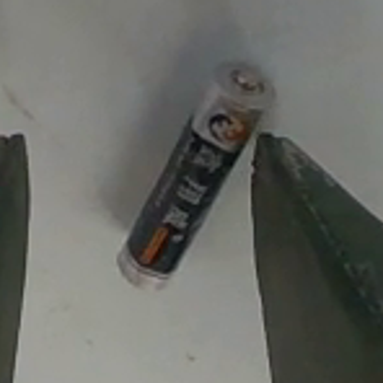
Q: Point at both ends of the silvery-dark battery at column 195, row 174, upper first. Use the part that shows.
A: column 253, row 66 and column 135, row 285
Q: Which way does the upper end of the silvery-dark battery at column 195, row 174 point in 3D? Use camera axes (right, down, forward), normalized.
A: x=0.40, y=-0.72, z=-0.57
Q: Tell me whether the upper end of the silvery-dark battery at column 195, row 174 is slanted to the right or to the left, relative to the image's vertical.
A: right
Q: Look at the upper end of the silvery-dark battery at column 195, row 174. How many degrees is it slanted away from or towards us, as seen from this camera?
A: 34 degrees towards
